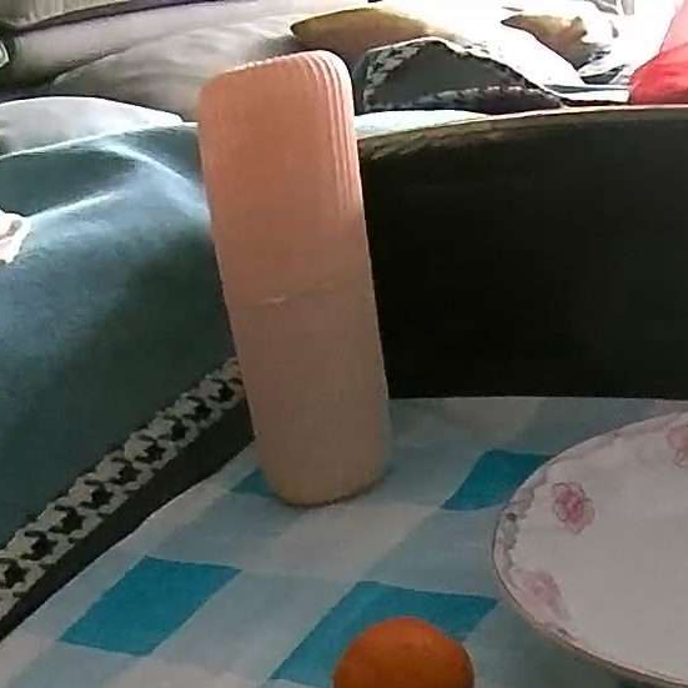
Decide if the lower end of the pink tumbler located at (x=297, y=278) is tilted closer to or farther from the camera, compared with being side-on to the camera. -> Farther
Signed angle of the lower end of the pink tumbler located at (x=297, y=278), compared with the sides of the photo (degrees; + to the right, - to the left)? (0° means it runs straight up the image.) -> 7
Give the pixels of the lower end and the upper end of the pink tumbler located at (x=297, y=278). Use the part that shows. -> (x=332, y=503) and (x=276, y=57)
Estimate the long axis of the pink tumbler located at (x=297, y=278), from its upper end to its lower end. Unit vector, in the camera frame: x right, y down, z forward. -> x=0.15, y=0.95, z=0.26
